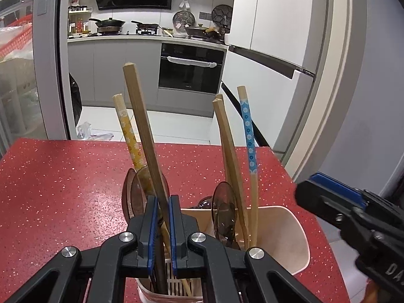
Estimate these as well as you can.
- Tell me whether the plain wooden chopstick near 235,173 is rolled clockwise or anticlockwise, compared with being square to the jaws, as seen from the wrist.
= anticlockwise
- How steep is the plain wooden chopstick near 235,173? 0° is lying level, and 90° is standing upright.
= 53°
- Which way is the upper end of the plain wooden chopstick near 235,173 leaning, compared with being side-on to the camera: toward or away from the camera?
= toward
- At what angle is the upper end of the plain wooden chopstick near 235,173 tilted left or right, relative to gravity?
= 35° left
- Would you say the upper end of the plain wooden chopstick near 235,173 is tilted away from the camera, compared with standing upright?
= yes
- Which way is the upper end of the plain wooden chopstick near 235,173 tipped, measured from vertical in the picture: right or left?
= left
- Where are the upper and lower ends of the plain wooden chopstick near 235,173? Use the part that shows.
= 215,98 and 246,248
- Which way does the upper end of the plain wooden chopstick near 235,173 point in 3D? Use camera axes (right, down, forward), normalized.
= [-0.26, -0.96, -0.14]
